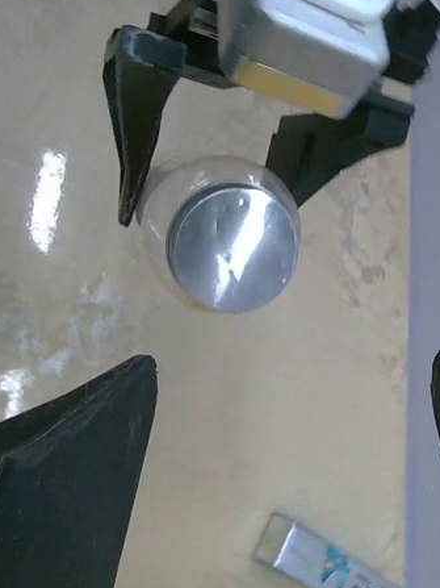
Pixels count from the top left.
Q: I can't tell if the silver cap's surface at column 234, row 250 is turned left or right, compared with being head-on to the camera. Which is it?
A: Right.
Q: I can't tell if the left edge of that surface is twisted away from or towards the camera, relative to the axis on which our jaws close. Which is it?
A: Towards.
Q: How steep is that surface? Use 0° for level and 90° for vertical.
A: 33 deg.
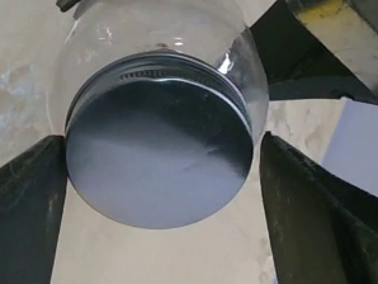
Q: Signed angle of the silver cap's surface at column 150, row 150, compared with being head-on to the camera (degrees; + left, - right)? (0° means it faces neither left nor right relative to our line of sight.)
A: -1
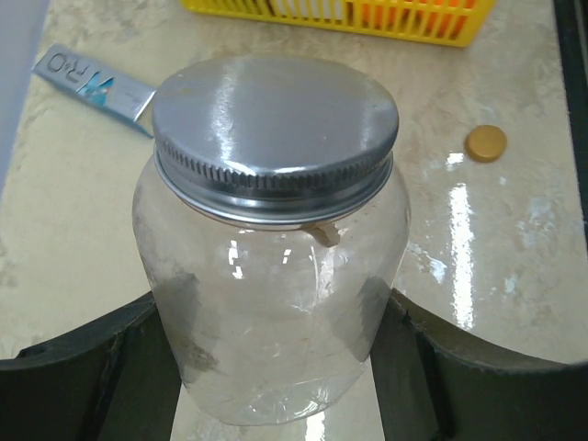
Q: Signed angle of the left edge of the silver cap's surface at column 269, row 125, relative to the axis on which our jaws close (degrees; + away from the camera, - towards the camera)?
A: -2
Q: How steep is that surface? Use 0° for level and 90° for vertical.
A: 33 deg.
